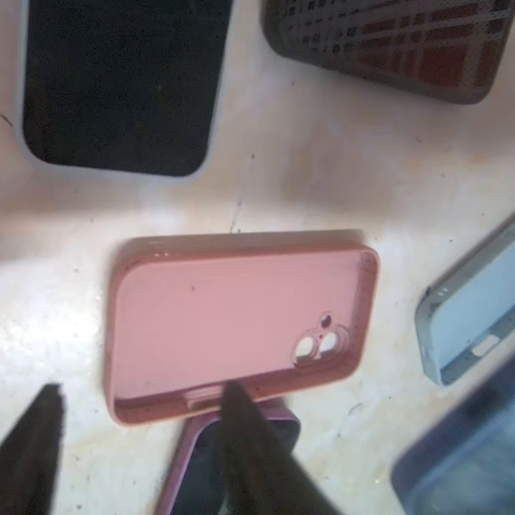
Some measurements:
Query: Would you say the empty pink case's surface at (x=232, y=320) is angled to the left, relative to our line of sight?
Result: No.
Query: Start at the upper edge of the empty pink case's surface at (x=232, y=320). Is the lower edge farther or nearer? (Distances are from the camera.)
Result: Farther.
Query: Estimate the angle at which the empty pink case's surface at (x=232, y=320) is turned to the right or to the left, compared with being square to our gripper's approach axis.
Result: Right by 19 degrees.
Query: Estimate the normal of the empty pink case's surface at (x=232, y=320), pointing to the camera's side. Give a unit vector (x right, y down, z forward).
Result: x=0.60, y=0.34, z=-0.72
